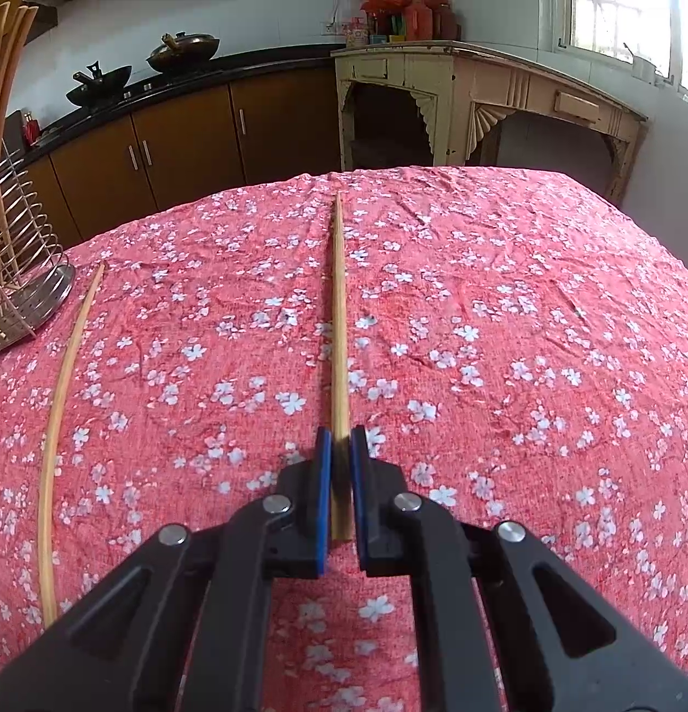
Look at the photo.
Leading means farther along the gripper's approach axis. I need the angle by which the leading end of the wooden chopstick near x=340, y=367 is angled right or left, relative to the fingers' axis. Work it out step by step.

Ends: upper x=338, y=193; lower x=342, y=540
Axis, lower to upper (right, down, forward): x=-0.02, y=-0.75, z=0.66
Fingers: x=-0.01, y=-0.25, z=0.97
Result: 1° left

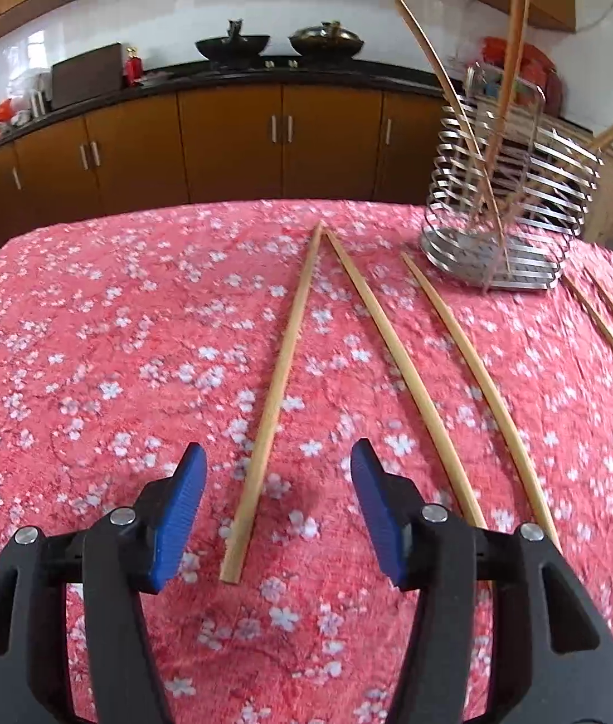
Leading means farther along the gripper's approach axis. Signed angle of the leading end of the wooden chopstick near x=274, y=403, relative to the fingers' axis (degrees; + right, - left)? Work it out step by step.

Ends: upper x=320, y=221; lower x=227, y=583
Axis, lower to upper (right, down, forward): x=0.15, y=-0.74, z=0.66
Fingers: x=-0.08, y=-0.26, z=0.96
Result: 14

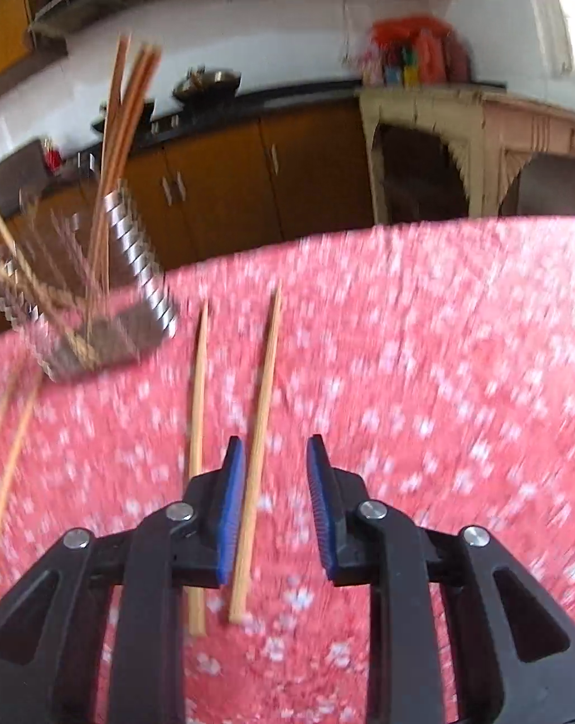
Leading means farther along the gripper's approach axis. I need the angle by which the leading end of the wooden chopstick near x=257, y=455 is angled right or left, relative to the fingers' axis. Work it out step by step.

Ends: upper x=280, y=284; lower x=235, y=623
Axis, lower to upper (right, down, forward): x=0.06, y=-0.70, z=0.71
Fingers: x=-0.03, y=-0.25, z=0.97
Result: 5° right

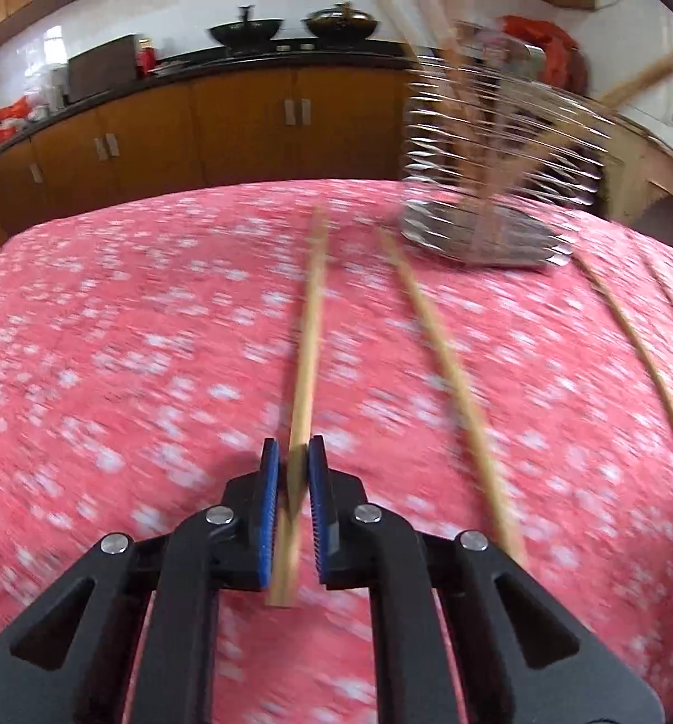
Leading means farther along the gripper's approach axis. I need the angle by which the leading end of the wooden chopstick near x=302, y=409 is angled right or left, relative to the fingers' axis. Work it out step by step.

Ends: upper x=321, y=209; lower x=280, y=606
Axis, lower to upper (right, down, forward): x=0.02, y=-0.78, z=0.63
Fingers: x=-0.13, y=-0.26, z=0.96
Result: 7° right

